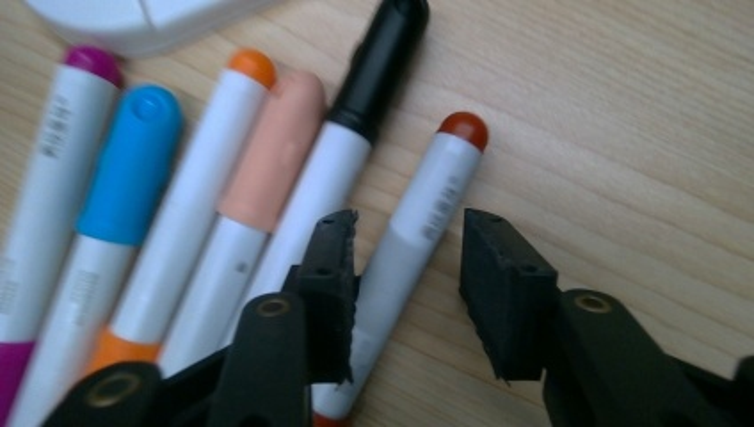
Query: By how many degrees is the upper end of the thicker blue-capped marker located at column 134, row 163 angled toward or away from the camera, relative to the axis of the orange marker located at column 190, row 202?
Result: 3° away
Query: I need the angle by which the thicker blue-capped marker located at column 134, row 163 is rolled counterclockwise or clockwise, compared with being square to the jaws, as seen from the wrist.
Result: 18° clockwise
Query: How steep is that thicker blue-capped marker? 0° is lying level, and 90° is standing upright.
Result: 0°
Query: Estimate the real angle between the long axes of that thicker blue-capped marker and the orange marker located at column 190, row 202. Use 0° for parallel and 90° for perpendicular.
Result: 6°
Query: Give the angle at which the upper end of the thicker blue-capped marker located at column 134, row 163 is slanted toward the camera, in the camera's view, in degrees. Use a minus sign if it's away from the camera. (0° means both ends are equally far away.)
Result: -1
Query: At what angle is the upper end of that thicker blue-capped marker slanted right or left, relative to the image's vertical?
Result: 19° right
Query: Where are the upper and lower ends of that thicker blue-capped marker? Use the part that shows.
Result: column 161, row 87 and column 107, row 240
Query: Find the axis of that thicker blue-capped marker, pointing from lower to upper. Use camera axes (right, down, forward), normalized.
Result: (0.29, -0.96, 0.08)
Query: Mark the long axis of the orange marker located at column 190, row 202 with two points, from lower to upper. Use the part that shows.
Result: column 115, row 373 and column 258, row 51
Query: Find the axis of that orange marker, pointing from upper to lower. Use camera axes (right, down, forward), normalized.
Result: (-0.38, 0.92, -0.07)
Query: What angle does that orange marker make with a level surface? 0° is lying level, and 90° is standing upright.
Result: 0°
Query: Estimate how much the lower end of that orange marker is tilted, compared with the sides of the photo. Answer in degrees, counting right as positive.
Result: -24
